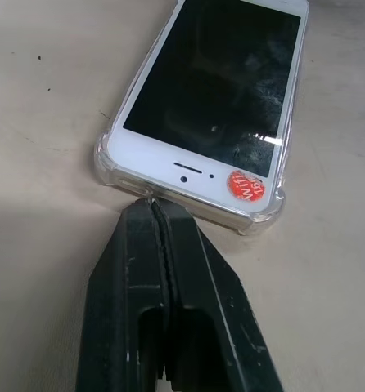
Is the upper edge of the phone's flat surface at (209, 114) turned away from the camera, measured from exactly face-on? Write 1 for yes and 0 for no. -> 1
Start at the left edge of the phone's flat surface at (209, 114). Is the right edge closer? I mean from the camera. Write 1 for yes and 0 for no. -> 0
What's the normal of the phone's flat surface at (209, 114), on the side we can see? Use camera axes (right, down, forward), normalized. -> (0.25, -0.44, -0.86)
